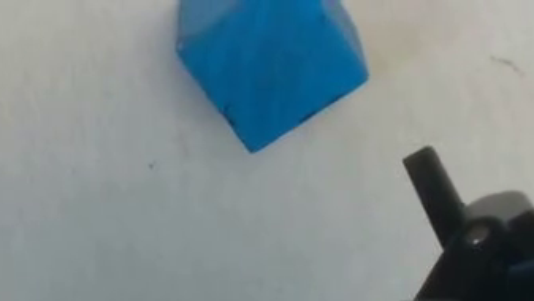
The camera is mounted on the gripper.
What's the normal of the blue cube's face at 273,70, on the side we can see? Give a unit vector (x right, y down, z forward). x=0.04, y=0.49, z=-0.87
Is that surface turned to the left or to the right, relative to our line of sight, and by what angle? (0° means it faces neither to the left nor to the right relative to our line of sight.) To the right by 3°.
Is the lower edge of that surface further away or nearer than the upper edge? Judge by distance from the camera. Further away.
